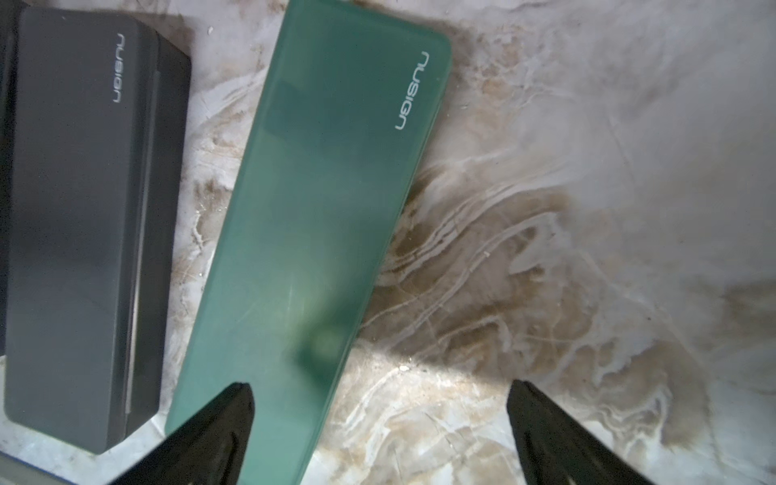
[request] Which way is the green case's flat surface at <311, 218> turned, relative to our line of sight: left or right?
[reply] left
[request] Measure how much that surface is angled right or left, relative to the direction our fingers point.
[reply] left by 10 deg
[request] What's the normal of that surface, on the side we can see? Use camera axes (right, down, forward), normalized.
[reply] (-0.14, 0.07, -0.99)
